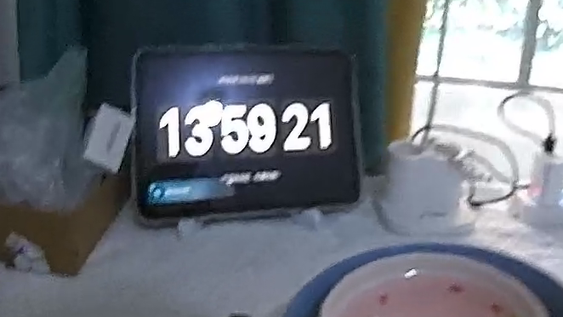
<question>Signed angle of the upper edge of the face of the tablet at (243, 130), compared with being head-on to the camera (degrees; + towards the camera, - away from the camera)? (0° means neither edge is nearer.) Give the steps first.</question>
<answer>Normal (right, down, forward): [0.19, -0.13, -0.97]
Result: -10</answer>
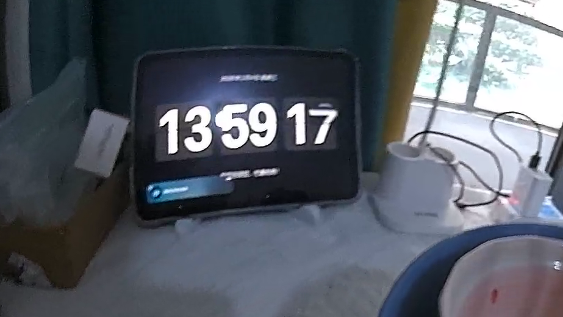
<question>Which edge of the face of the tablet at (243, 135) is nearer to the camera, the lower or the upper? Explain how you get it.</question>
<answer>Normal (right, down, forward): [0.21, -0.10, -0.97]
Result: lower</answer>
